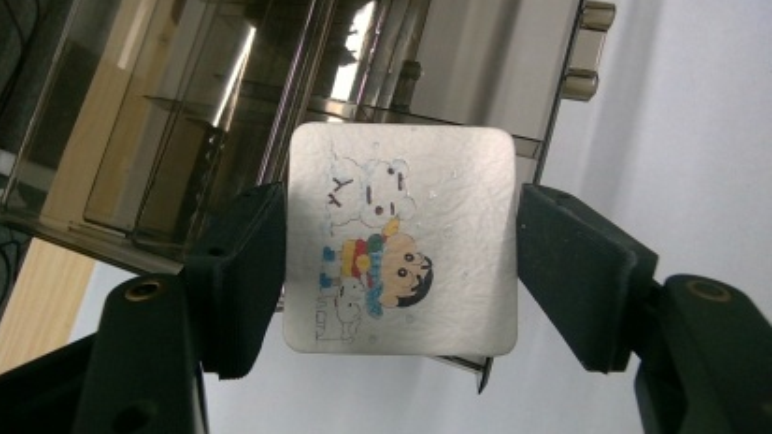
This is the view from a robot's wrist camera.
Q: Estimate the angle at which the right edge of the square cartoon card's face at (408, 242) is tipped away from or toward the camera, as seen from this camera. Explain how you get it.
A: Normal (right, down, forward): x=0.01, y=-0.04, z=-1.00
Result: Away from the camera by 3 degrees
